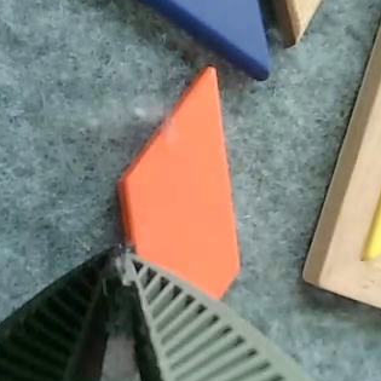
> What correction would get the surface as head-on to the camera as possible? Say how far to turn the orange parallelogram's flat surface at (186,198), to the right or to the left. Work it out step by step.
Normal (right, down, forward): [0.33, 0.04, -0.94]
Result: Turn it 19 deg left
